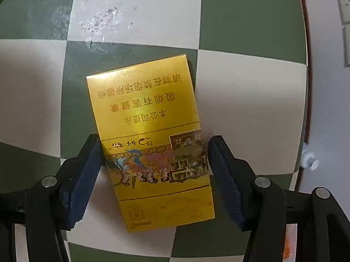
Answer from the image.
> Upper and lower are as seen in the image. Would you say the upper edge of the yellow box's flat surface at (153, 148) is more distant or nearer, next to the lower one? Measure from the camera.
nearer
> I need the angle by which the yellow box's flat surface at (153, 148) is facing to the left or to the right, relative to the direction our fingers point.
1° to the left
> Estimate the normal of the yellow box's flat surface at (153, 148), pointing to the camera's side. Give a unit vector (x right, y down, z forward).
x=0.07, y=0.19, z=-0.98
